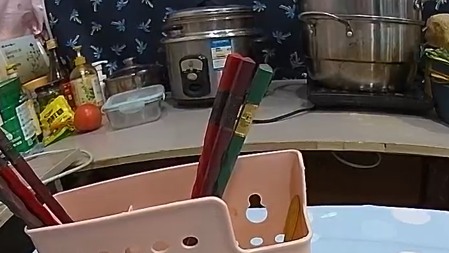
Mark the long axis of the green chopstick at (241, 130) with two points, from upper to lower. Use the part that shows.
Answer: (268, 65) and (216, 196)
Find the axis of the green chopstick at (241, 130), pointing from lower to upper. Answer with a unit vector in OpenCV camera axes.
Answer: (0.31, -0.89, -0.33)
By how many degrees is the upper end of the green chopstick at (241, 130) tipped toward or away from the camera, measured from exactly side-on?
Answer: 19° toward
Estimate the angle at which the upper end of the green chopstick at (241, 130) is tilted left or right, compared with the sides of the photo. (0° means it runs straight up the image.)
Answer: 21° right
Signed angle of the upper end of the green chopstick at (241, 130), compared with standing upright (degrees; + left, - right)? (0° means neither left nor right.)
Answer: -26
